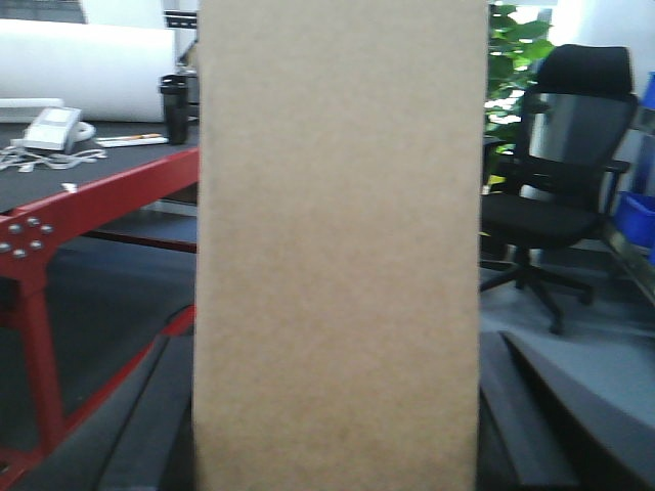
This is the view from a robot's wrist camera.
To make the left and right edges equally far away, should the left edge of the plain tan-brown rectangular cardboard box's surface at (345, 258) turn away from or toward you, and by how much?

Turn it away from me by 3°.

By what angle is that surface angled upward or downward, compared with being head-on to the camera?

Down by 8°.

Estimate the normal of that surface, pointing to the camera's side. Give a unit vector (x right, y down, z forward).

x=0.01, y=0.11, z=-0.99

